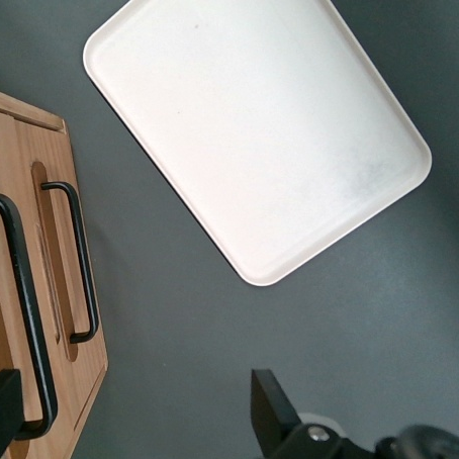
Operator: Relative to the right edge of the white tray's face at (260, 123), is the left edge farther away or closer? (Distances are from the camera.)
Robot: closer
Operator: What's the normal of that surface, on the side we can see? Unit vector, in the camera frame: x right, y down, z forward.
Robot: [0.09, 0.15, -0.98]
